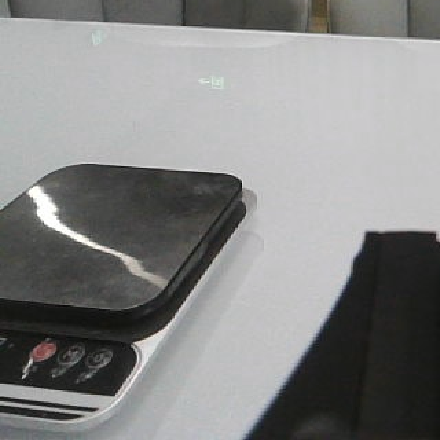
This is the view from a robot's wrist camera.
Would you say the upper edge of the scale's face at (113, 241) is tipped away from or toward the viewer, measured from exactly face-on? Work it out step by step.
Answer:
Normal (right, down, forward): [-0.12, -0.84, -0.53]
Result: away from the viewer
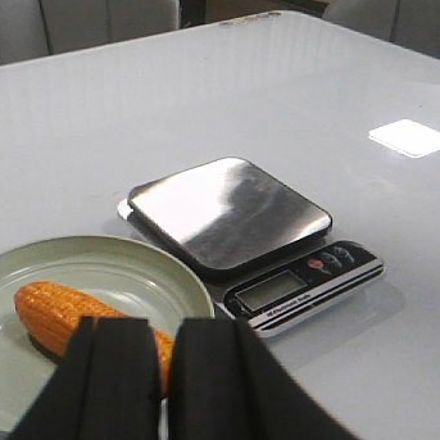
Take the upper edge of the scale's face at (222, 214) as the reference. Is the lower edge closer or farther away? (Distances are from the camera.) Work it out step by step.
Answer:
Normal (right, down, forward): [0.07, -0.82, -0.56]
Result: closer
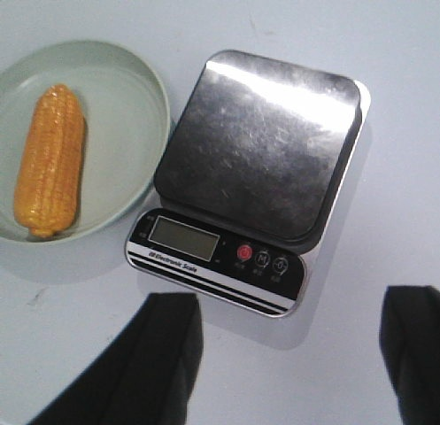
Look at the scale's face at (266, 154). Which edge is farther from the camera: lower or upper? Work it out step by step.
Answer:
Normal (right, down, forward): [-0.25, -0.31, -0.91]
Result: the upper edge
